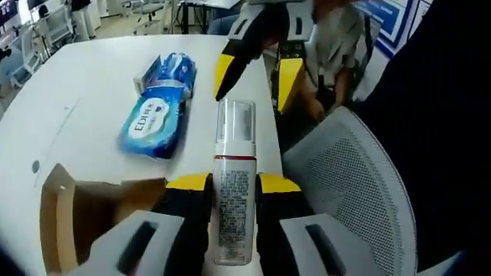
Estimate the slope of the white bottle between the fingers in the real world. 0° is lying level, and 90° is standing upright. 20 deg
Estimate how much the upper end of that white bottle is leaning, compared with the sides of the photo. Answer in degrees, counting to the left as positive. -1
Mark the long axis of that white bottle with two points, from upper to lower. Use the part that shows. (236,98) and (234,265)
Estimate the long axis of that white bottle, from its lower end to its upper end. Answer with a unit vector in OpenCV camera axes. (-0.01, -0.98, 0.22)
